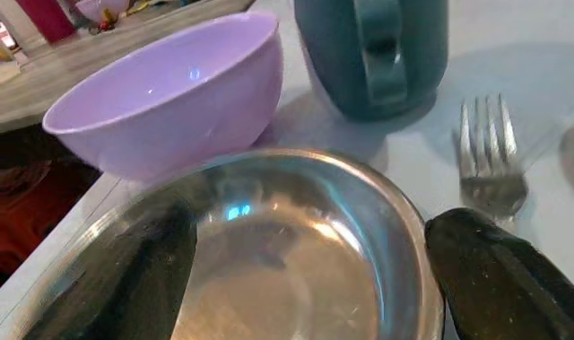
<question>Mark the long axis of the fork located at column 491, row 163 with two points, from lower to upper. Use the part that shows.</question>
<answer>column 496, row 228 and column 486, row 96</answer>
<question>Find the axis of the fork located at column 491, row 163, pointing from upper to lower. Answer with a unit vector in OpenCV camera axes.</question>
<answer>(-0.31, 0.64, -0.70)</answer>
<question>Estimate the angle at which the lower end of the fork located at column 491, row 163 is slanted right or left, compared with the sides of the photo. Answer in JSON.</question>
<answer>{"direction": "right", "degrees": 4}</answer>
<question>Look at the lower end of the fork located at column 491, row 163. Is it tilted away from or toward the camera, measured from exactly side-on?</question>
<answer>toward</answer>
